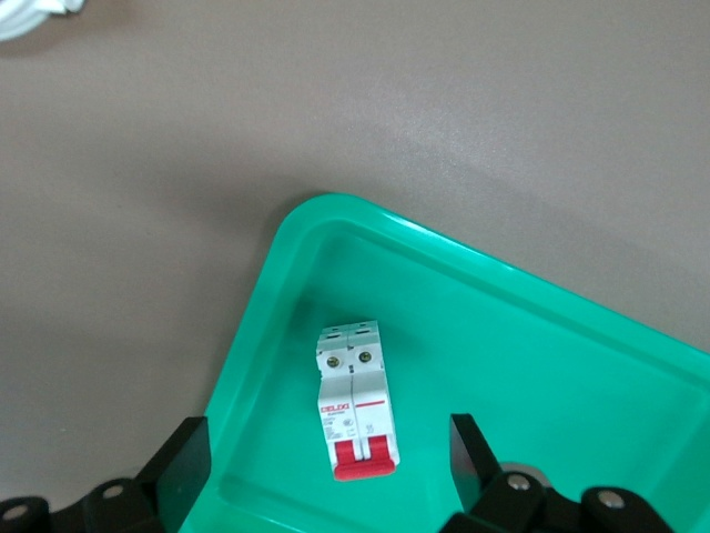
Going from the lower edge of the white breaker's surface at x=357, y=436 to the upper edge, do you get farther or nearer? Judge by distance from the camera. nearer
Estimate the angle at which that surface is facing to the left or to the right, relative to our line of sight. to the left by 3°
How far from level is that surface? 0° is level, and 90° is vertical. 8°
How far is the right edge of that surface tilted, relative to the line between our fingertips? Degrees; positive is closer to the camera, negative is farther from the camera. 4
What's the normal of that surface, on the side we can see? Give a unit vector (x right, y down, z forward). x=-0.06, y=0.09, z=-0.99
